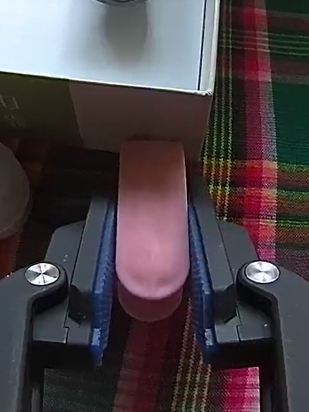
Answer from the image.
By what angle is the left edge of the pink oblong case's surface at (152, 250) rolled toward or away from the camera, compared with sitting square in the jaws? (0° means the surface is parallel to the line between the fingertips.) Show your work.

Normal (right, down, forward): (-0.05, -0.34, -0.94)
Line between the fingertips: (1.00, 0.00, 0.03)
Result: away by 4 degrees

